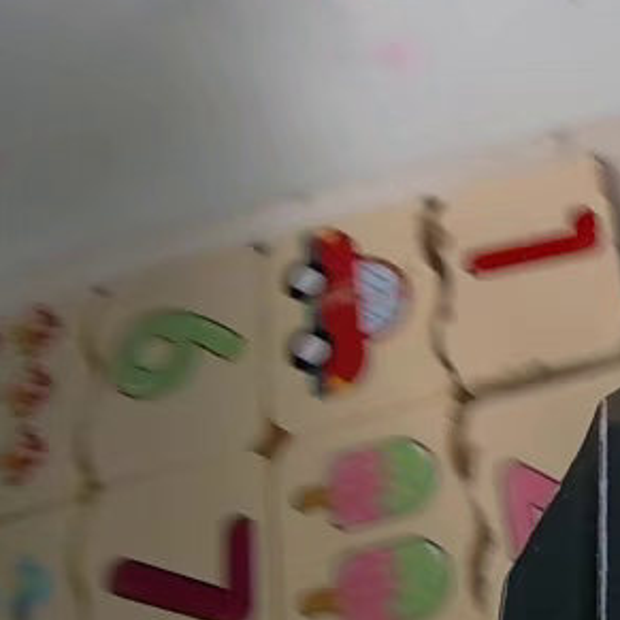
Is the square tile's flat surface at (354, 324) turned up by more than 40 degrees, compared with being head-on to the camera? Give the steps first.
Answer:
Normal (right, down, forward): x=-0.40, y=-0.48, z=-0.78
Result: no
